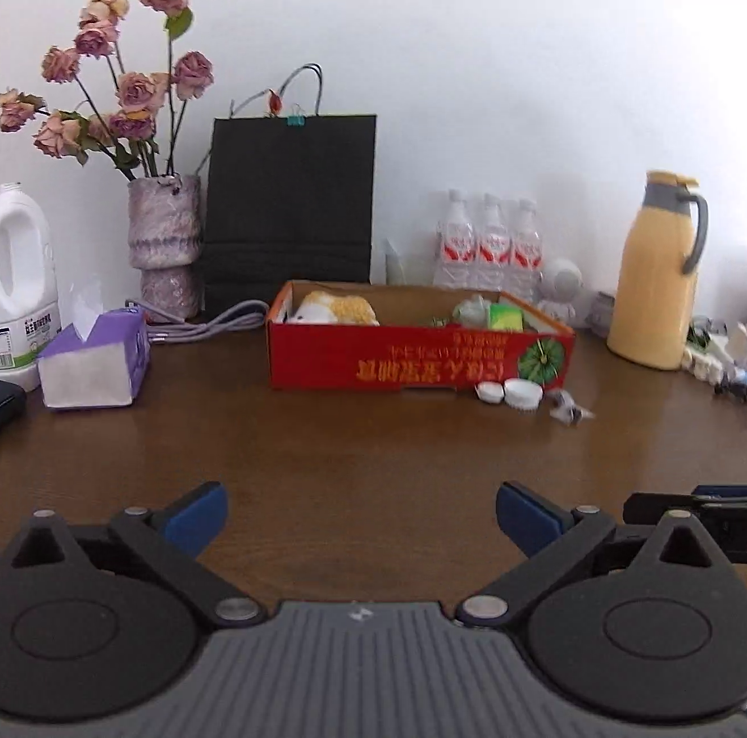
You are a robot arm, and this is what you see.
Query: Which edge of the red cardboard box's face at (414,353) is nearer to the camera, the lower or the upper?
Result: Upper
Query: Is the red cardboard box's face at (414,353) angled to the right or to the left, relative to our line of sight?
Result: Right
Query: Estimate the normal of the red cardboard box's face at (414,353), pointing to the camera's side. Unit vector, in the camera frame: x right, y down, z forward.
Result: [0.10, 0.41, -0.91]
